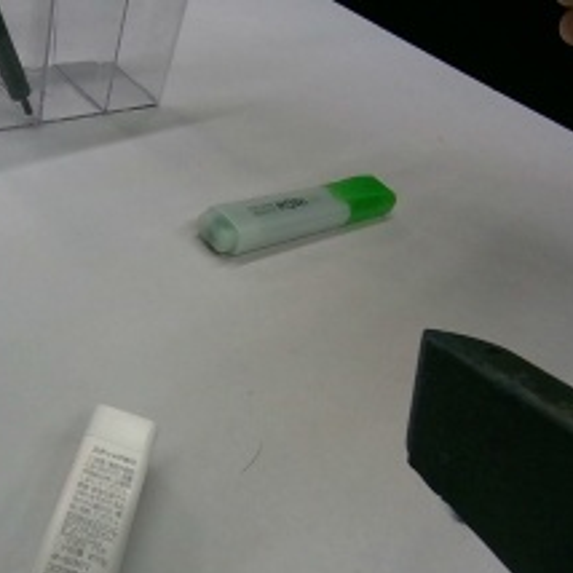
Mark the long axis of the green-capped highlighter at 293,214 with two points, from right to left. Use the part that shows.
394,191 and 199,236
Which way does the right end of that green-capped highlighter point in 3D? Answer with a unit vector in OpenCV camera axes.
[0.68, -0.22, 0.70]
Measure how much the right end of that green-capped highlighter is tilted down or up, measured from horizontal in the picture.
13° up.
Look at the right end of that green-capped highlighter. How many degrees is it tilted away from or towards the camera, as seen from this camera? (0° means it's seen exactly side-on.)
48° away.
